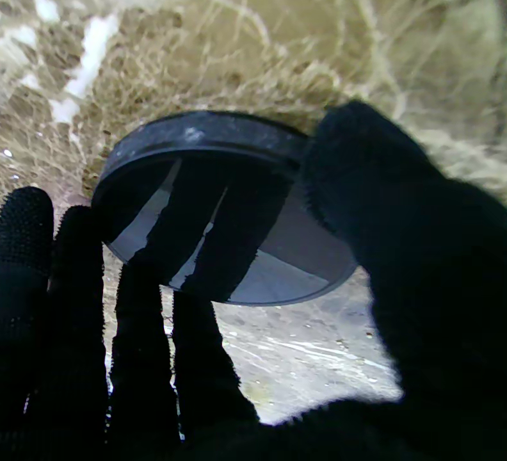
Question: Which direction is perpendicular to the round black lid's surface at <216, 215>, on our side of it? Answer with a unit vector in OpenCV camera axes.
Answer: [-0.07, 0.75, -0.66]

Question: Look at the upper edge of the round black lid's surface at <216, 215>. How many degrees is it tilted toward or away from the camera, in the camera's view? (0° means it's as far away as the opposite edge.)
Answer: Toward by 47 degrees

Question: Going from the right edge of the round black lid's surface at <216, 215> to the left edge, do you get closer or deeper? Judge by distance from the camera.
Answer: Deeper

